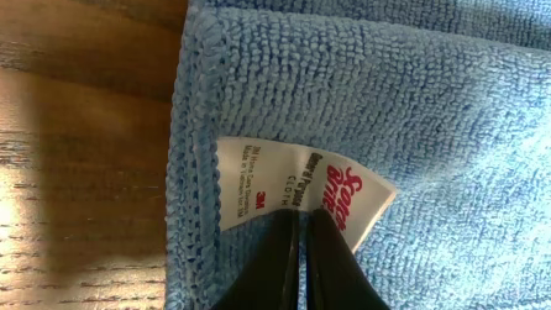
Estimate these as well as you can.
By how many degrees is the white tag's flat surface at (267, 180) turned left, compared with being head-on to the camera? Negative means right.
-14
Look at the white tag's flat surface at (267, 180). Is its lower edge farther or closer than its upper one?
Farther.
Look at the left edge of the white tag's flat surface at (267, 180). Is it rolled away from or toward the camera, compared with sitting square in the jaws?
Toward the camera.
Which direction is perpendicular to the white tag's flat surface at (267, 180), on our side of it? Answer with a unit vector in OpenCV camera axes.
[0.23, 0.42, -0.87]
